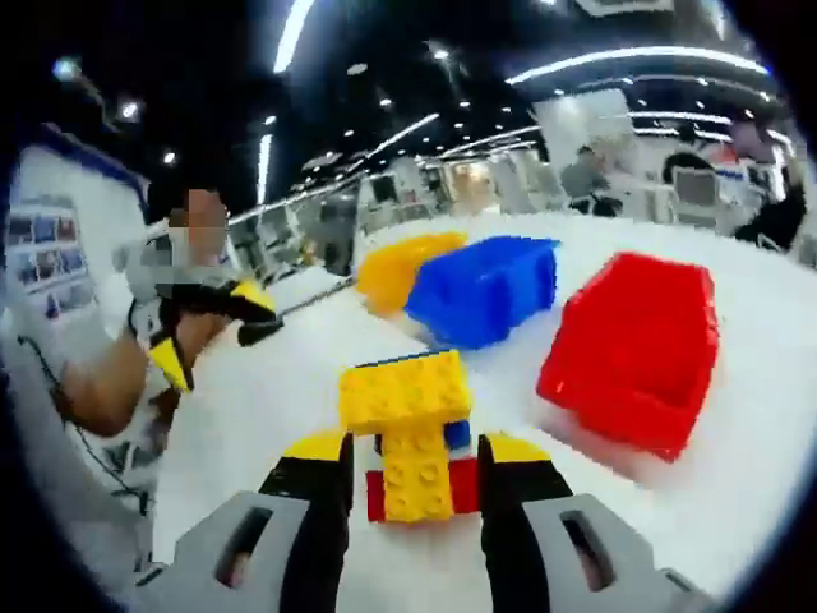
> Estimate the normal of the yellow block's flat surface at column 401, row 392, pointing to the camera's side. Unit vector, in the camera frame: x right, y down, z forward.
[-0.17, -0.66, -0.73]
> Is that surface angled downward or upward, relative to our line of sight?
Upward
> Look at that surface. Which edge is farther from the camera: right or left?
The left edge
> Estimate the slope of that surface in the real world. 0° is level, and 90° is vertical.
24 degrees
